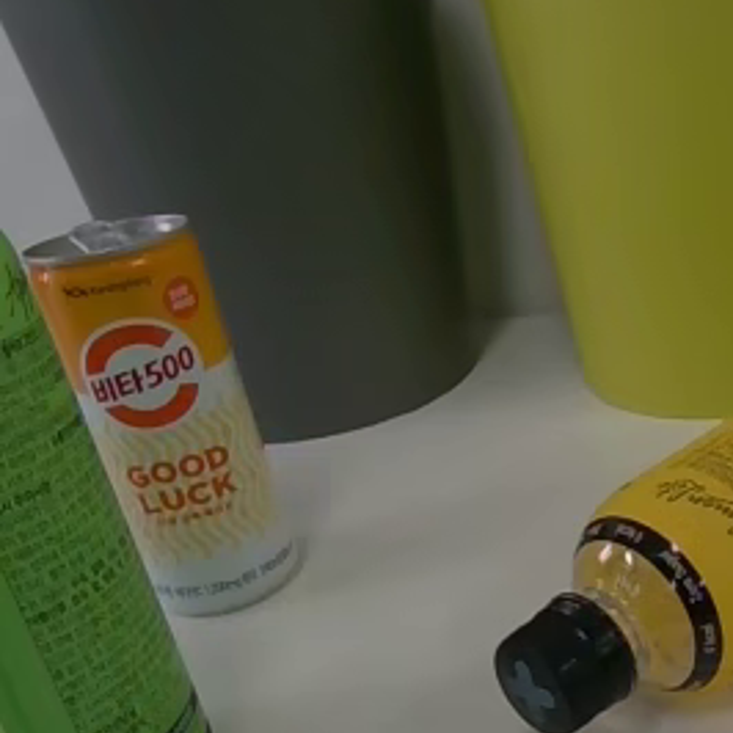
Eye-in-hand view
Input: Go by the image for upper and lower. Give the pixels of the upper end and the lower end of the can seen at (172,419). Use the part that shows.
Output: (101,219) and (238,605)
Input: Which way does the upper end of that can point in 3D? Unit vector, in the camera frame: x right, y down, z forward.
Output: (-0.22, -0.93, -0.31)
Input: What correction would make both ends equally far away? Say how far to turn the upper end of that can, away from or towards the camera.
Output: turn it away from the camera by 19 degrees
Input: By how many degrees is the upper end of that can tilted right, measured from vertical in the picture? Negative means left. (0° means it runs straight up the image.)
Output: -20
